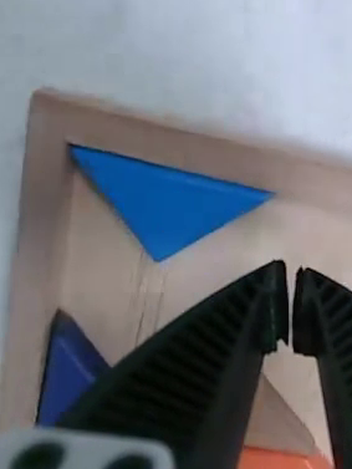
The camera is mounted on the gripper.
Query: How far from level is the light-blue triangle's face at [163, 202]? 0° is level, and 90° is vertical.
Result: 2 deg
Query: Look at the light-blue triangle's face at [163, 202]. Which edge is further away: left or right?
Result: left
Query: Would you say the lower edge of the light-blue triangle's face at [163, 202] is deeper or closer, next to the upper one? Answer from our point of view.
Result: deeper
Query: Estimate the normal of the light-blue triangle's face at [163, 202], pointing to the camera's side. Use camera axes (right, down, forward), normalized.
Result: [-0.23, 0.44, -0.87]
